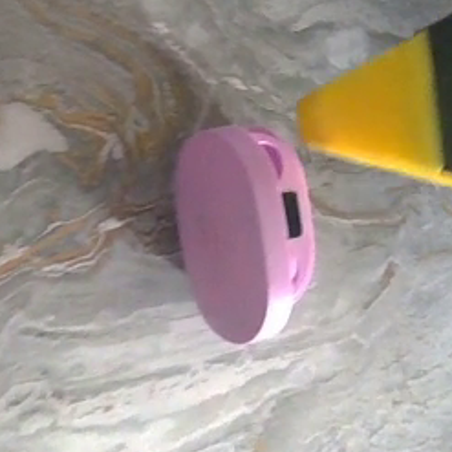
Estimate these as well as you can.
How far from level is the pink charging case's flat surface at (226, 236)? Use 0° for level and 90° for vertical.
87°
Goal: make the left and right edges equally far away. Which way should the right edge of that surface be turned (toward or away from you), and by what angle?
Turn it away from me by 59°
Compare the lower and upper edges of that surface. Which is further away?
The lower edge
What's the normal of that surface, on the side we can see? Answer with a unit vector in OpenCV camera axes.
(-0.84, 0.14, -0.52)
